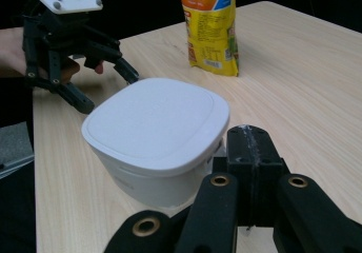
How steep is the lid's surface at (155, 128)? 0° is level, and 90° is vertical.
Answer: 2 deg
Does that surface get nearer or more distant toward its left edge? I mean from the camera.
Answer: more distant
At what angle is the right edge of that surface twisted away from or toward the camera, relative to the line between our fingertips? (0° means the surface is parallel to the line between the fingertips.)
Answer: toward the camera by 2 deg
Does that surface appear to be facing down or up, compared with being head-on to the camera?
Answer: up
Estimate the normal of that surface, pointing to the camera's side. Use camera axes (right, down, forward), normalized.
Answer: (-0.15, -0.72, -0.68)
